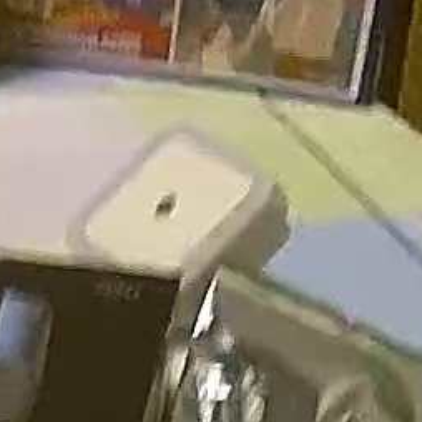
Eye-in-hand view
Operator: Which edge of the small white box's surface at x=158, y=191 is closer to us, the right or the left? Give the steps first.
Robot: Normal (right, down, forward): (-0.38, -0.63, -0.68)
Result: Right
